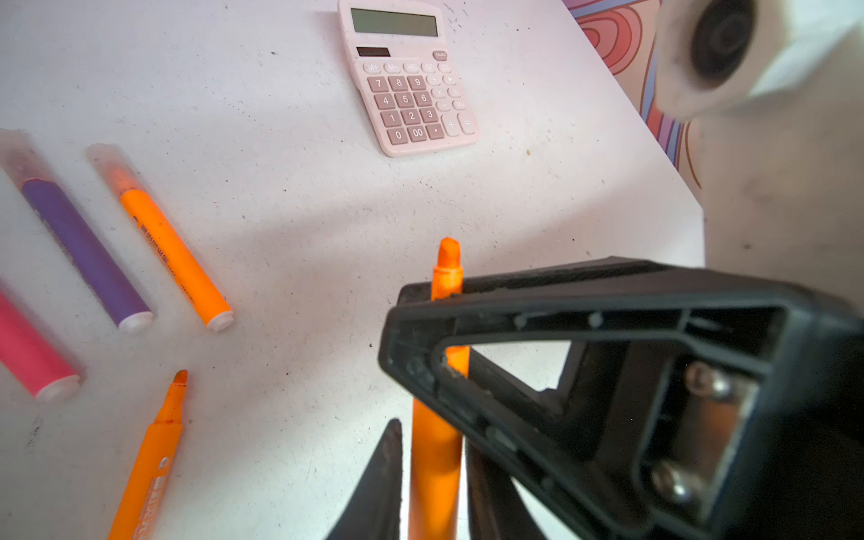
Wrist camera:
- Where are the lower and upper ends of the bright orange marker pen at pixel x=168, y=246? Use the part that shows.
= x=227, y=327 and x=95, y=144
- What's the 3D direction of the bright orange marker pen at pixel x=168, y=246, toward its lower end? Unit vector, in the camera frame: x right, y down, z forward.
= x=0.63, y=0.77, z=-0.04
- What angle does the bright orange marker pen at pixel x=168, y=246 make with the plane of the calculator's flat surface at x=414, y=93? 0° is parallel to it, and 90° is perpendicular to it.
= 9°
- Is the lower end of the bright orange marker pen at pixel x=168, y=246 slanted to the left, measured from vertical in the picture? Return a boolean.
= False
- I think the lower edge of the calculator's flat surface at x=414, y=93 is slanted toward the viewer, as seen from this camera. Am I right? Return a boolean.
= True
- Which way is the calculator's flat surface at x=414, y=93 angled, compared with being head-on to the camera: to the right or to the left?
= Right
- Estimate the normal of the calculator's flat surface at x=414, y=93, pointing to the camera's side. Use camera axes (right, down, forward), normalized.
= x=0.43, y=-0.21, z=-0.88
